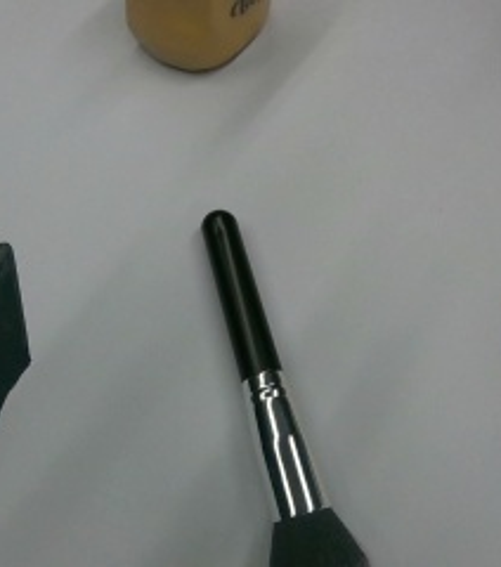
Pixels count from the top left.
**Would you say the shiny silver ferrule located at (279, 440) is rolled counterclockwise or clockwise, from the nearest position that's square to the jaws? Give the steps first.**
Ends: upper (261, 372); lower (300, 514)
Axis, lower to upper (right, down, forward): x=-0.25, y=-0.86, z=0.45
Fingers: x=-0.04, y=-0.30, z=0.95
Result: Counterclockwise

